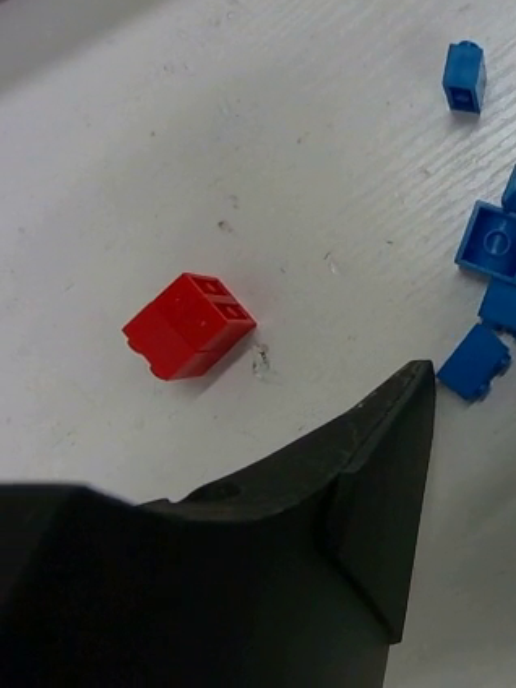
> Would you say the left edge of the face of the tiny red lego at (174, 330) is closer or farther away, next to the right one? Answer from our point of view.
farther away
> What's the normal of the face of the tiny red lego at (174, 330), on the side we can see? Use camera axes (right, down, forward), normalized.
(-0.38, 0.02, -0.93)
